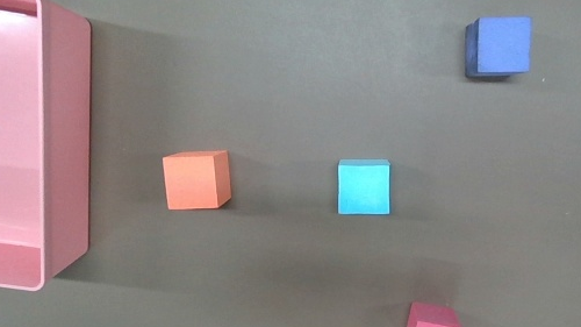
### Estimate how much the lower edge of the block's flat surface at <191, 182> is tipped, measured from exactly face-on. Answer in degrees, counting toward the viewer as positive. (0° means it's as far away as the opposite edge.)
-9

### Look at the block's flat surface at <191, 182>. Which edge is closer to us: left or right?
right

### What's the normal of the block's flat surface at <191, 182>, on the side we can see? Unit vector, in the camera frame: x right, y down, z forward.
[-0.11, 0.10, -0.99]

